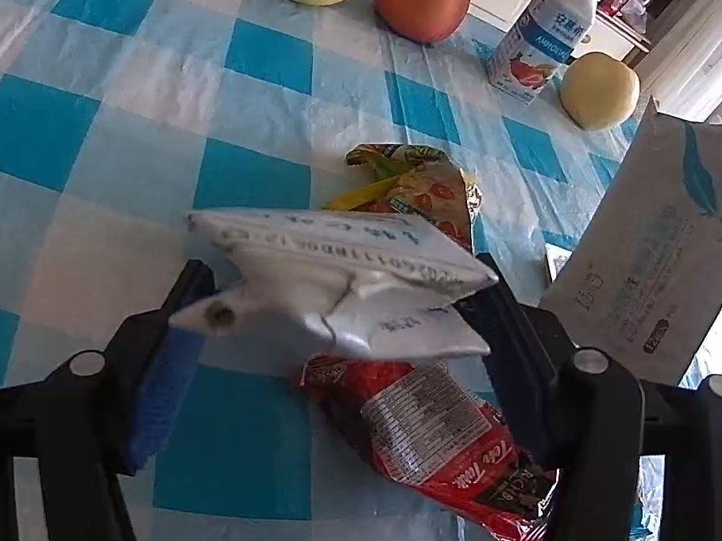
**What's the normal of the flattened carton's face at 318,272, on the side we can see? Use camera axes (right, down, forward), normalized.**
(0.03, -0.60, -0.80)

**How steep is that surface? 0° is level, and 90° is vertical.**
26°

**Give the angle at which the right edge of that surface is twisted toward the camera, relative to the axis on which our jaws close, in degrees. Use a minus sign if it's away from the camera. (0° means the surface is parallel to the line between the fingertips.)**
1

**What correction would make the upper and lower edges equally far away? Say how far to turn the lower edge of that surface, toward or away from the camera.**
Turn it 37° away from the camera

